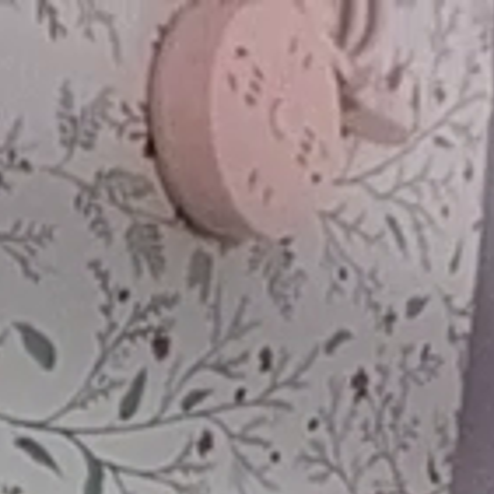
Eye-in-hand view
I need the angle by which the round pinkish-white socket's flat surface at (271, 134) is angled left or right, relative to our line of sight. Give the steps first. Normal (right, down, forward): [0.84, 0.06, -0.53]
Result: Right by 59 degrees
